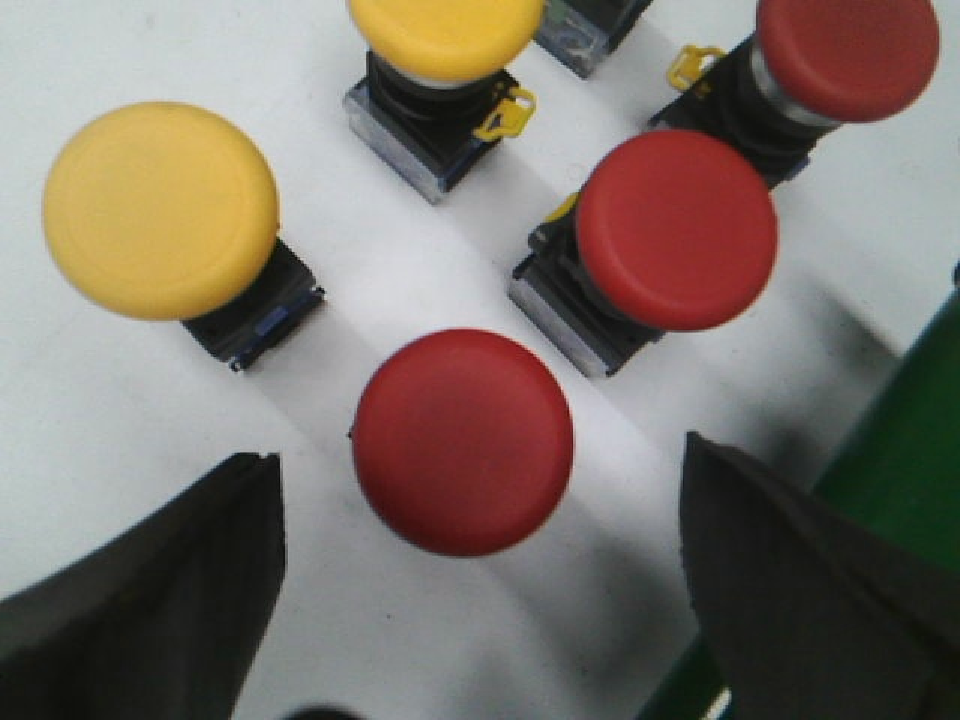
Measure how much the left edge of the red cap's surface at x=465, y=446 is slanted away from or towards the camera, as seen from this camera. Towards by 4°
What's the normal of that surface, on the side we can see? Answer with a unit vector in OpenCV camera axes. (0.09, -0.10, -0.99)
